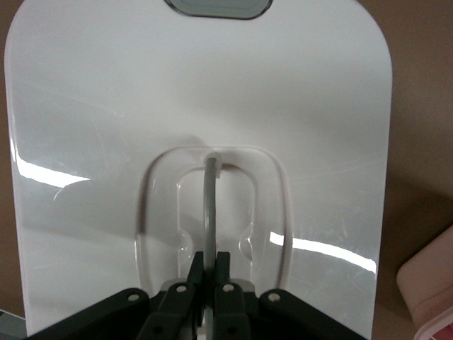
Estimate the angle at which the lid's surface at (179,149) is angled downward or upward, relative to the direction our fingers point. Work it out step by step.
Normal (right, down, forward): (0.05, 0.13, -0.99)
Fingers: (0.01, -0.08, 1.00)
Result: Down by 3°
